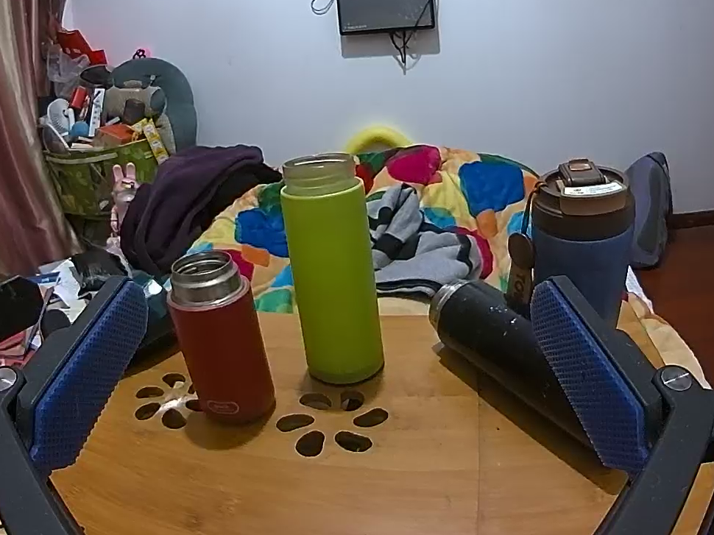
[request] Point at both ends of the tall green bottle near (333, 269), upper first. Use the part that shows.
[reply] (321, 154) and (344, 383)
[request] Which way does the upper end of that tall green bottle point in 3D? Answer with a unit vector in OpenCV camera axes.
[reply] [-0.08, -0.92, -0.39]
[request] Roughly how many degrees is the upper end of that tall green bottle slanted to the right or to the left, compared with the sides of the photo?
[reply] 6 deg left.
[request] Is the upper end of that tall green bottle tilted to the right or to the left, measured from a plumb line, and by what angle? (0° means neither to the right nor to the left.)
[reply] 2 deg right.
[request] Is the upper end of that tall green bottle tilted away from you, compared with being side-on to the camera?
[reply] No.
